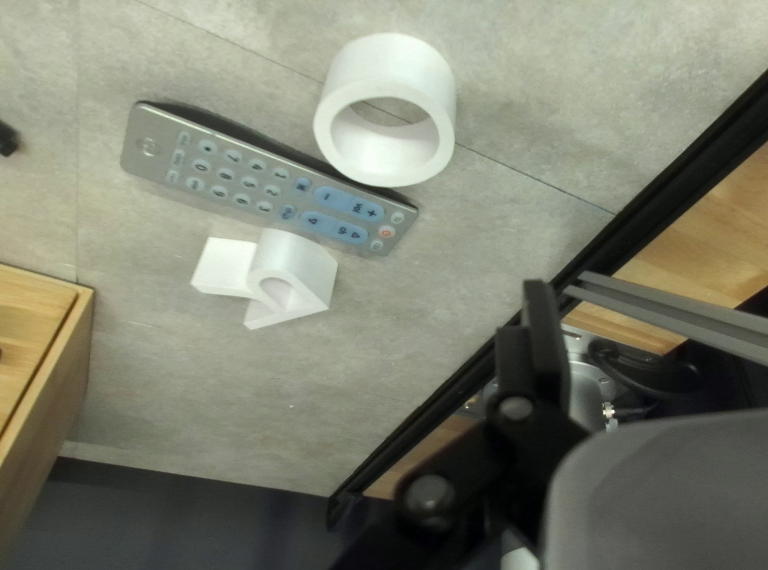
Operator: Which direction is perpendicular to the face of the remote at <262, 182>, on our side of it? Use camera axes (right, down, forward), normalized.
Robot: [-0.02, 0.78, -0.63]
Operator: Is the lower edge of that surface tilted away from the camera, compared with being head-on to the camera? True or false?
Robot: true
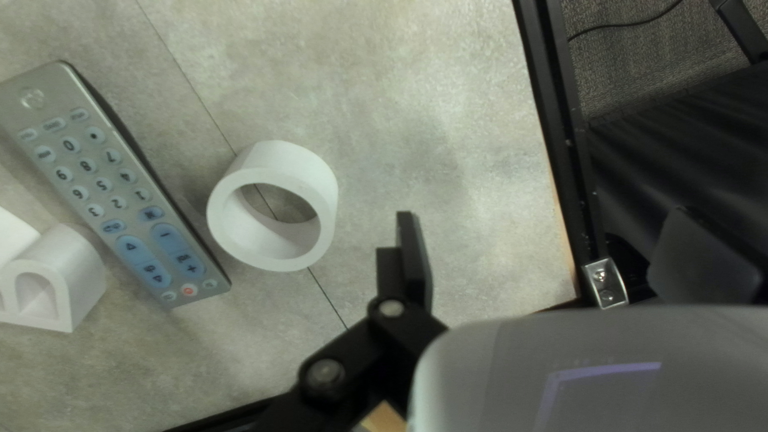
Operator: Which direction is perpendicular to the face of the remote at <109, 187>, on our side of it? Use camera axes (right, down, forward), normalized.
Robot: [0.09, 0.54, -0.84]
